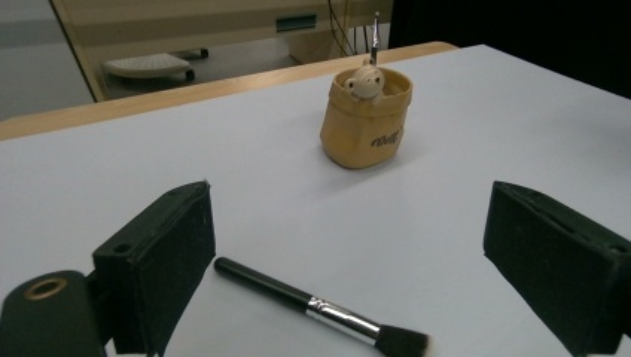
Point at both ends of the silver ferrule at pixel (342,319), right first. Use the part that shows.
(377,336) and (308,304)
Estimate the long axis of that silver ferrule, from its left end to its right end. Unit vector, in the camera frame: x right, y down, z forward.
(0.91, 0.30, -0.29)
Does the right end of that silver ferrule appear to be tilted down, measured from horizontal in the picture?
yes
